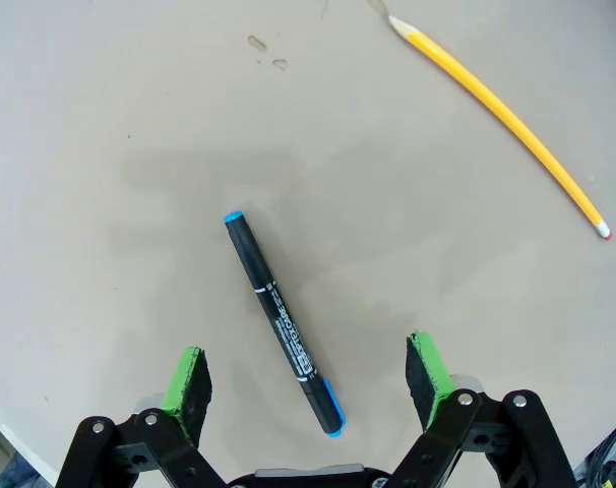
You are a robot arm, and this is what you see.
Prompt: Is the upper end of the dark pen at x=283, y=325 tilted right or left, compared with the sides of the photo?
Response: left

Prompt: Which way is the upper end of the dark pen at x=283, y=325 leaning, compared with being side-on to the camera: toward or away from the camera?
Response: toward the camera

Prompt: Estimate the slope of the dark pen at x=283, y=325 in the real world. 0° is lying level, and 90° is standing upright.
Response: 0 deg

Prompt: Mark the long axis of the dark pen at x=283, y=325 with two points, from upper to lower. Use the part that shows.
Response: x=229, y=214 and x=340, y=434

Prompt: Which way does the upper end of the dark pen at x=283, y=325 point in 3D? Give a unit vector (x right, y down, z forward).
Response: x=-0.39, y=-0.89, z=-0.24

